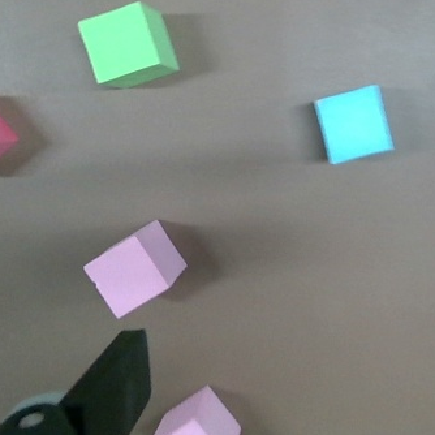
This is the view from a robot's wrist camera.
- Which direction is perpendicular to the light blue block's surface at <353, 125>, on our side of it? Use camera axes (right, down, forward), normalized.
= x=-0.21, y=0.20, z=-0.96
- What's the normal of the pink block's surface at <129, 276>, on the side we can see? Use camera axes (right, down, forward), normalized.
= x=-0.19, y=0.21, z=-0.96
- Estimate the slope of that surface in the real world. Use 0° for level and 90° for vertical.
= 1°
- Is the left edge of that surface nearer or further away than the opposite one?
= further away
